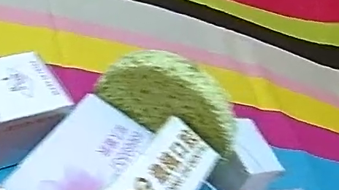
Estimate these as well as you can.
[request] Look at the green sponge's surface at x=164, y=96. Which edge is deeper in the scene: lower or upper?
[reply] Lower
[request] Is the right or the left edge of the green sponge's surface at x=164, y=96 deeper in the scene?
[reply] Left
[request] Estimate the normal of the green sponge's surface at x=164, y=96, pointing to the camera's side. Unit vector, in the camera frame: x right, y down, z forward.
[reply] [-0.36, 0.51, -0.78]
